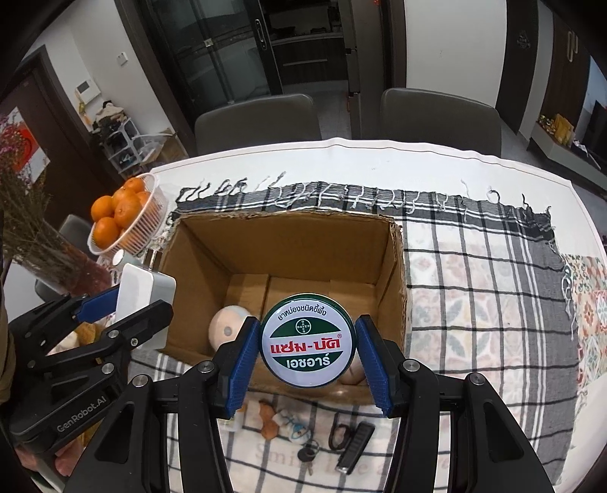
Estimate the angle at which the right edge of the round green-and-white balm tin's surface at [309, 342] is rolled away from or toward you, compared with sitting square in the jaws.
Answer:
Toward by 6 deg
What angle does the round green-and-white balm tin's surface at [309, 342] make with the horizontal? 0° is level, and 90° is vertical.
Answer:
20 deg
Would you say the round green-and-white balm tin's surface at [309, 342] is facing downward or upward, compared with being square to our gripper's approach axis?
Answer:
Up
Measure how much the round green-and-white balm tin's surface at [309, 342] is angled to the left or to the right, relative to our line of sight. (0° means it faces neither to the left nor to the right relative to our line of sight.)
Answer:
Left by 5 deg
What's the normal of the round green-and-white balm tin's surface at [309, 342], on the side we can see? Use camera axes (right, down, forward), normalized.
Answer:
[-0.11, -0.24, -0.97]
